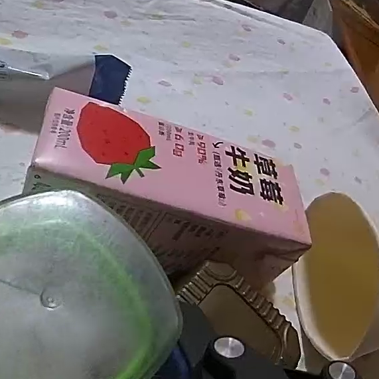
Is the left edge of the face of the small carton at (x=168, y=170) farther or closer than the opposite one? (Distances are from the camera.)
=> Closer
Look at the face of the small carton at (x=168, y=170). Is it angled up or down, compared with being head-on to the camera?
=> Up
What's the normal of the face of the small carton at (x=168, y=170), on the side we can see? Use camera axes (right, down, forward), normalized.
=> x=0.46, y=-0.58, z=-0.68
